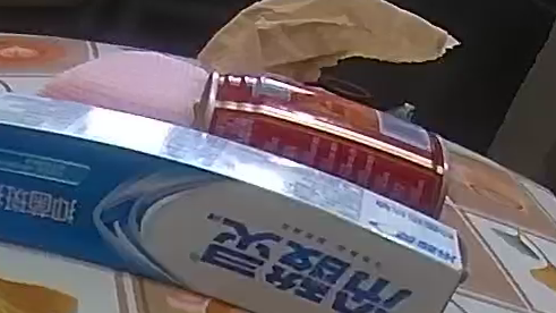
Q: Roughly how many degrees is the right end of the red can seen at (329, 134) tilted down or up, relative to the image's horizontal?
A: down by 21°
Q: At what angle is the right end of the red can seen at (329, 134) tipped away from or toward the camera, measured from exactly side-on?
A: away by 10°
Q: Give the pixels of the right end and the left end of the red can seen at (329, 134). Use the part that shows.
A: (452, 188) and (201, 93)
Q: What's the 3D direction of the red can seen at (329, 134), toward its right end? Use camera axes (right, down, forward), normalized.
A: (0.94, 0.33, 0.12)
